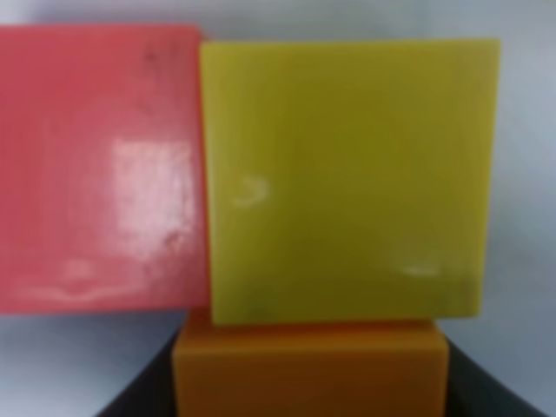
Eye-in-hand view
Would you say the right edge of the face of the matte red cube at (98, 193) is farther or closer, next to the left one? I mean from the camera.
Closer
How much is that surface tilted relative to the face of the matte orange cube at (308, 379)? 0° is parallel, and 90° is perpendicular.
9°
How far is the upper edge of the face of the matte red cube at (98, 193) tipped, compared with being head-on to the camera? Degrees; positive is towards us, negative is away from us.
7
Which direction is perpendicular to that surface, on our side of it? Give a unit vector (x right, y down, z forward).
[-0.10, 0.14, -0.99]
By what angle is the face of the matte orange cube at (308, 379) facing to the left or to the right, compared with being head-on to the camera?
5° right
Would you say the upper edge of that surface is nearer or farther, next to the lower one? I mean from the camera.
Nearer
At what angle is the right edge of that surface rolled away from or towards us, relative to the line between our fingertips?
1° away
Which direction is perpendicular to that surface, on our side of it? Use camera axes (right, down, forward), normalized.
[0.02, 0.23, -0.97]
